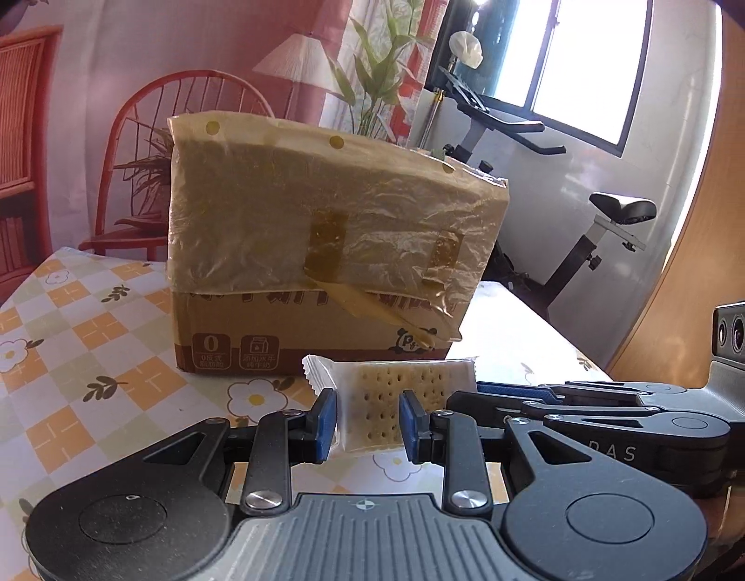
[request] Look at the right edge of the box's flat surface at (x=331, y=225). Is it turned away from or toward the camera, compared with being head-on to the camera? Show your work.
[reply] Normal (right, down, forward): x=0.30, y=0.50, z=-0.81
Result: Away.
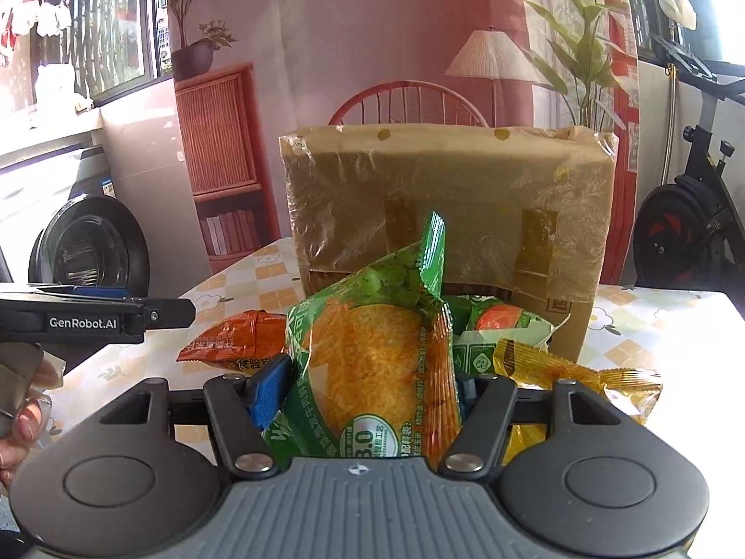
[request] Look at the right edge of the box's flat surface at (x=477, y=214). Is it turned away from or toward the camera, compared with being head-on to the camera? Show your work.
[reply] Normal (right, down, forward): x=-0.43, y=0.45, z=-0.79
Result: Toward.
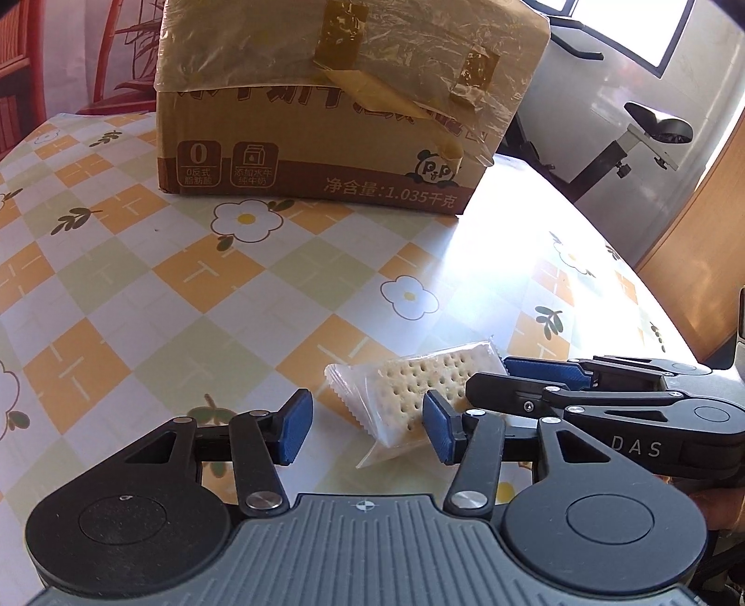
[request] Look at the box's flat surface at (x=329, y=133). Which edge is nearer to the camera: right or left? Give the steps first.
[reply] Normal (right, down, forward): x=0.24, y=0.77, z=-0.59
Result: Left.
